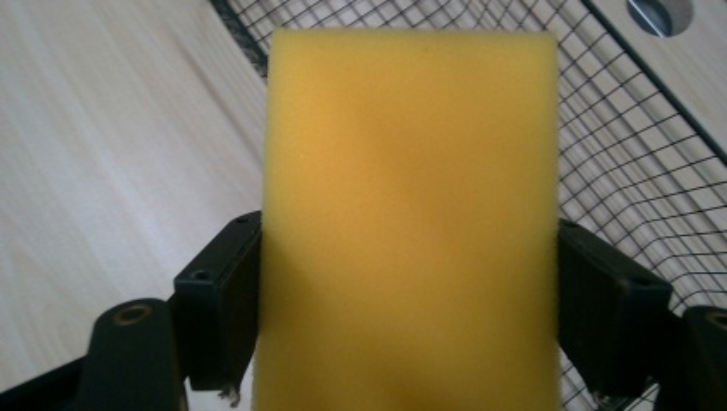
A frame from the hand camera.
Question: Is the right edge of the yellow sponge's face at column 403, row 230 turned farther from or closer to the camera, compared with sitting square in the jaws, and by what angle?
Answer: 0°

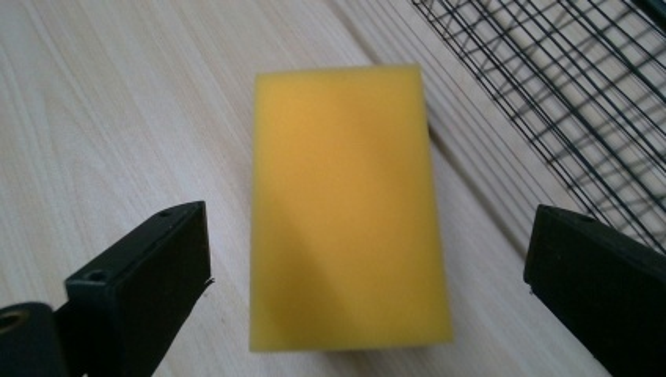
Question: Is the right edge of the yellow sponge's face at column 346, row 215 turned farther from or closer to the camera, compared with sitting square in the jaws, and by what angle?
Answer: closer by 3°

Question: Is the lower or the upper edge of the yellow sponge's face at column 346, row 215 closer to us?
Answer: lower

